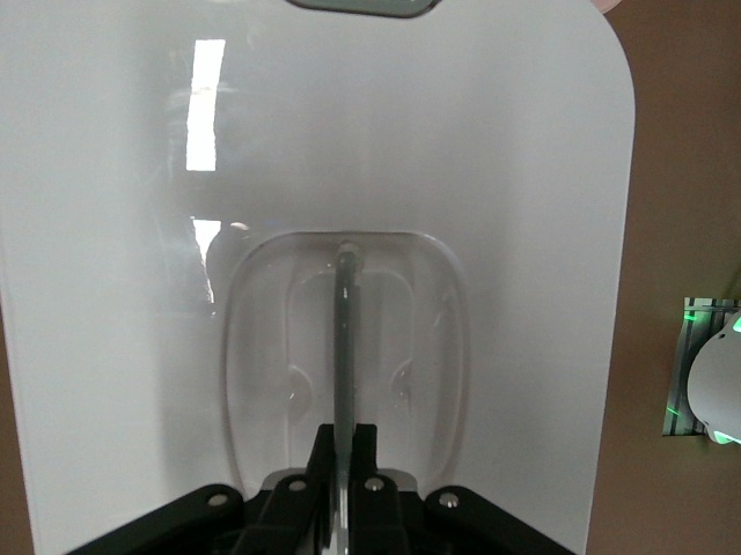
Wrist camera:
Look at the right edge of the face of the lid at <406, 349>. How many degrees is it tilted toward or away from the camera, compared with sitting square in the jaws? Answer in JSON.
{"direction": "away", "degrees": 5}
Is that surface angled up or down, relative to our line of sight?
Down.
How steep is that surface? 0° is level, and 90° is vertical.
9 degrees.
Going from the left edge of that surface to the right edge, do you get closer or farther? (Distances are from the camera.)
Farther.
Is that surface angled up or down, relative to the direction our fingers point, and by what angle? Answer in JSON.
{"direction": "down", "degrees": 3}
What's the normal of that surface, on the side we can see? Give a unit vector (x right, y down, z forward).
(0.08, 0.13, -0.99)
